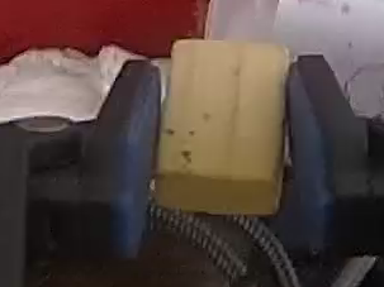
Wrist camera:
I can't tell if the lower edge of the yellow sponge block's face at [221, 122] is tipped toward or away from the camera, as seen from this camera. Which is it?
Toward
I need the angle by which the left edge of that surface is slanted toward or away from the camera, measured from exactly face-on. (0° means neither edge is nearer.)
Toward by 2 degrees
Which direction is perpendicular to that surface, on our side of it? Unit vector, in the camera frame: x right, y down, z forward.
(0.01, -0.49, -0.87)
